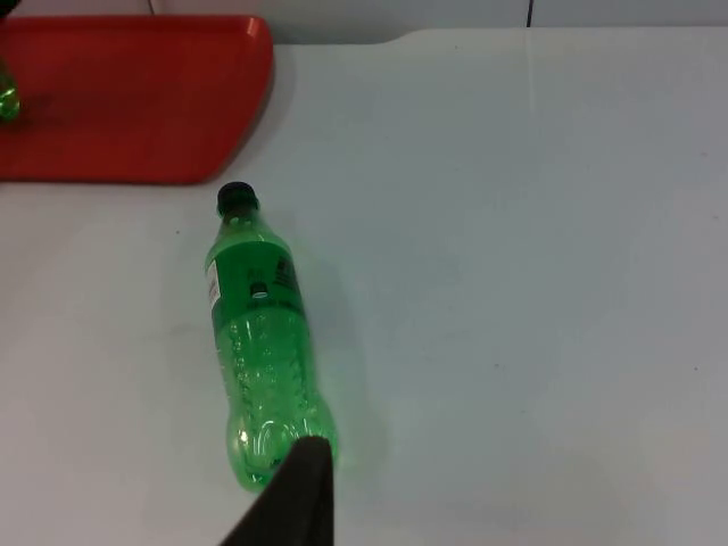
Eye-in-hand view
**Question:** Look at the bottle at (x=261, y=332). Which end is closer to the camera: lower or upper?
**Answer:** lower

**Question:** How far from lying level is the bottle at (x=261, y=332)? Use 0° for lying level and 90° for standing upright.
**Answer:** 5 degrees

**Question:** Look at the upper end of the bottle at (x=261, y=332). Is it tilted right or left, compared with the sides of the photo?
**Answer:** left

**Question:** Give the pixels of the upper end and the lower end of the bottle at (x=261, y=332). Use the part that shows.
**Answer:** (x=236, y=182) and (x=286, y=484)

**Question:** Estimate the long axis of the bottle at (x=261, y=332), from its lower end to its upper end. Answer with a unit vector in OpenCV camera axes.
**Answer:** [-0.22, -0.67, 0.71]

